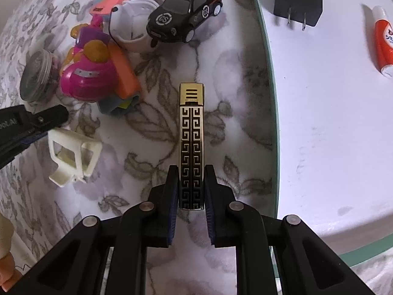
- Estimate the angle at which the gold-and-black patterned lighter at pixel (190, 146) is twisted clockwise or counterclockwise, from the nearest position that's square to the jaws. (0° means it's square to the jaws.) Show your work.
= Ends: upper (190, 83); lower (191, 209)
Axis, lower to upper (right, down, forward): x=-0.01, y=-1.00, z=-0.02
Fingers: x=-0.04, y=-0.38, z=0.92
Result: 1° counterclockwise
